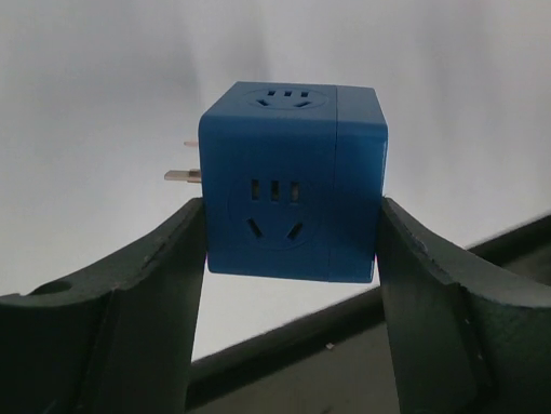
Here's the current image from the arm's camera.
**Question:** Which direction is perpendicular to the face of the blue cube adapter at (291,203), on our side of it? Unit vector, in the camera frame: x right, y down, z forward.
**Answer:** (-0.07, 0.45, -0.89)

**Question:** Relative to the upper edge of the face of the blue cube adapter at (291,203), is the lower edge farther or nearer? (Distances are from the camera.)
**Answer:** Farther

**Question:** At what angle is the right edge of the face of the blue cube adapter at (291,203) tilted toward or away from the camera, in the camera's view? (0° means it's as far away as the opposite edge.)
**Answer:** Toward the camera by 2°

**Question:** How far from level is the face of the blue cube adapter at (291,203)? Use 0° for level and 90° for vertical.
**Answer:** 24°

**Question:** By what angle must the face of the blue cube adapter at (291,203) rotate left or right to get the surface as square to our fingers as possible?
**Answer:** Turn it right by 1°

